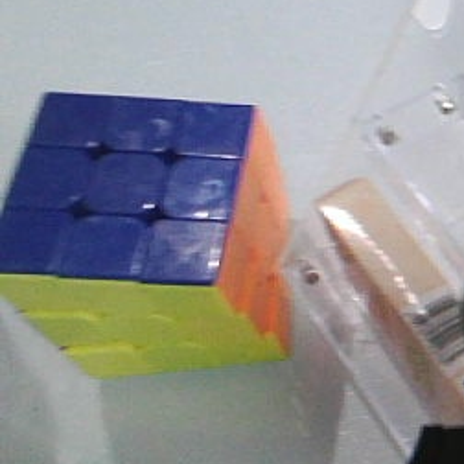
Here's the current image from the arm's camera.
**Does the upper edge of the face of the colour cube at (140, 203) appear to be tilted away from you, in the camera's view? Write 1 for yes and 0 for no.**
1

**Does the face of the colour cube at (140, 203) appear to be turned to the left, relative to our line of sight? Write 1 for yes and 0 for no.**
1

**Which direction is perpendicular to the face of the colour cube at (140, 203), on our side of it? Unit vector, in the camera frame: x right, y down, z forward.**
x=-0.24, y=-0.53, z=-0.81

